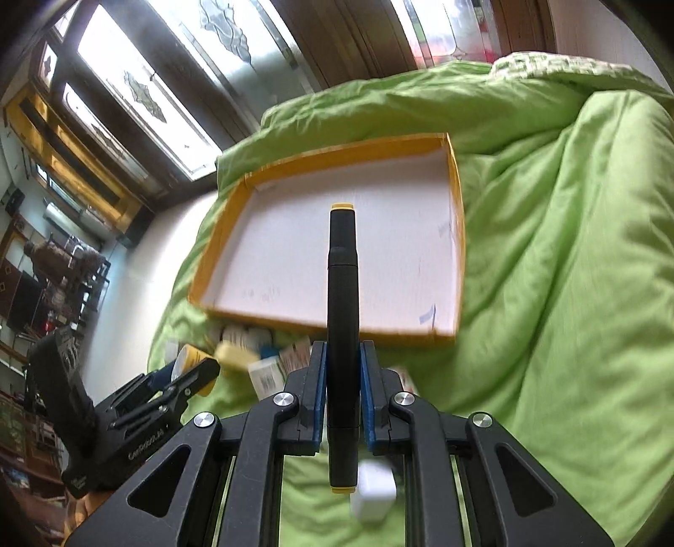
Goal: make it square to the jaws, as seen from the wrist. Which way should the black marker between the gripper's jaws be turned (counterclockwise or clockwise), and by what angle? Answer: 0 deg
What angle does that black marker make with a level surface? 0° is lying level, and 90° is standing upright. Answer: 12 deg
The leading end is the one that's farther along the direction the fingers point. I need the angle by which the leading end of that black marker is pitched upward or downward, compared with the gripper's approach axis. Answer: 63 deg upward
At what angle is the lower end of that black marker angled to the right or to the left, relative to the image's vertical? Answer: 0 deg
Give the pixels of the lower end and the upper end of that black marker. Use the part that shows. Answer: (x=343, y=492) and (x=342, y=204)
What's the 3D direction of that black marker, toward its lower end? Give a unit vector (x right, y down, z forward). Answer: (0.00, 0.97, -0.26)
